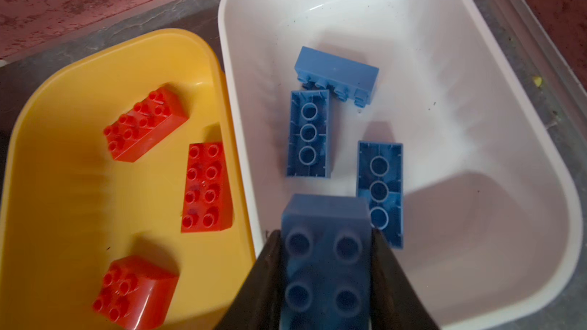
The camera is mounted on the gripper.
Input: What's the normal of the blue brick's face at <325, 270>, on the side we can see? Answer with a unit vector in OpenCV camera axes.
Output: (-0.17, 0.02, -0.99)
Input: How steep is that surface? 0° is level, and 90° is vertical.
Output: 7 degrees.
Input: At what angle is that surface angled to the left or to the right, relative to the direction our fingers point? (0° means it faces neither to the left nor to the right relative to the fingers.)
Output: 5 degrees left.
